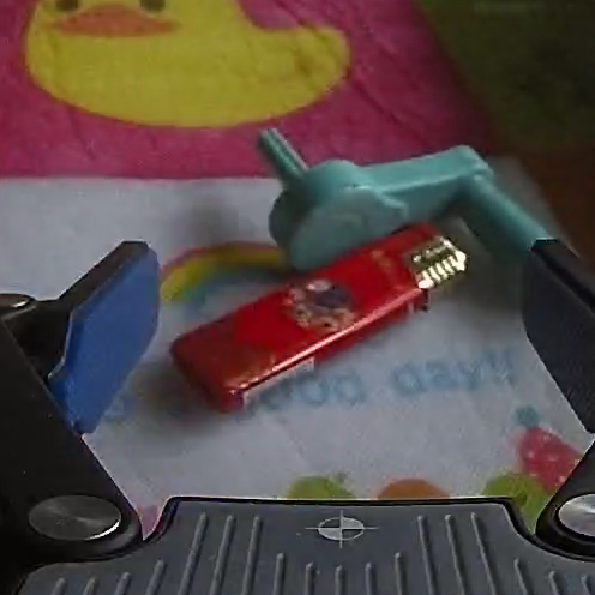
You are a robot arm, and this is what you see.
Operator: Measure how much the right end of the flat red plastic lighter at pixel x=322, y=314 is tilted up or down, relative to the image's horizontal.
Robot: 27° up
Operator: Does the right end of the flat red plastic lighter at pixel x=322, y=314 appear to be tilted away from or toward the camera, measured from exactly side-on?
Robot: away
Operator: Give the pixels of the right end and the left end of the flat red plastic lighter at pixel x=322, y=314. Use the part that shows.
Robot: x=457, y=243 and x=184, y=381
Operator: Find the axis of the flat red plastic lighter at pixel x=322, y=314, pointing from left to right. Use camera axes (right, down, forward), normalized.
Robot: (0.79, -0.39, 0.47)
